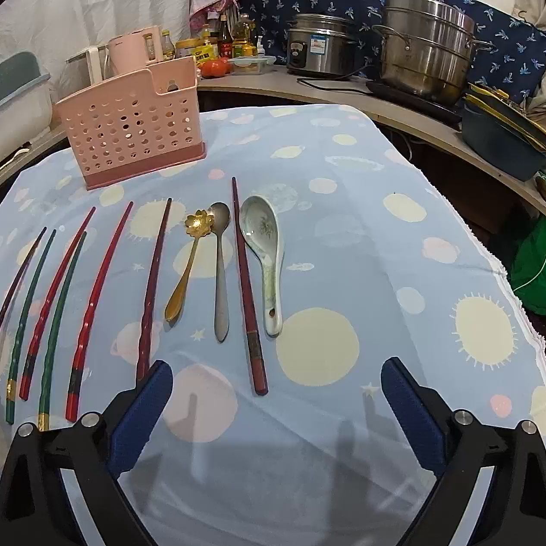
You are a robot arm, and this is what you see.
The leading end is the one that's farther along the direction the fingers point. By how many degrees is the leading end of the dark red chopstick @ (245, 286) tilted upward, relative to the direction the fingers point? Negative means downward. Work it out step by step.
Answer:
Ends: upper (232, 177); lower (262, 395)
Axis, lower to upper (right, down, forward): [-0.17, -0.75, 0.64]
Fingers: [0.02, -0.19, 0.98]
Result: 38
